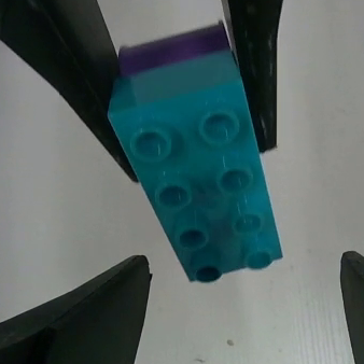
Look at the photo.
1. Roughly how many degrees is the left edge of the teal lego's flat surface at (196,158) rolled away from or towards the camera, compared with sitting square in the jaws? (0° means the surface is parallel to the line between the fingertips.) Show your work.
Normal (right, down, forward): x=0.02, y=0.57, z=-0.82
Line between the fingertips: x=0.98, y=-0.02, z=-0.18
Result: 9° towards.
